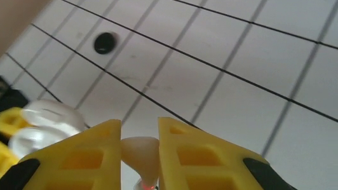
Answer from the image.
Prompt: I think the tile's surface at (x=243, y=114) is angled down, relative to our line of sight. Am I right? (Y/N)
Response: N

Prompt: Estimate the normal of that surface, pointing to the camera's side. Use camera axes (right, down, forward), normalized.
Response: x=-0.28, y=-0.34, z=-0.90

